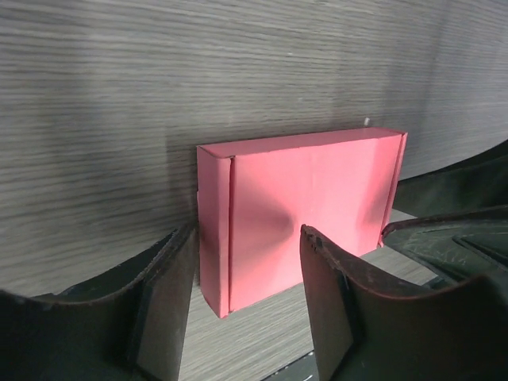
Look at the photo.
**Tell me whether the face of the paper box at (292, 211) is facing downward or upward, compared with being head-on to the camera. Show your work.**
Normal (right, down, forward): x=0.55, y=0.32, z=-0.77
Result: Down

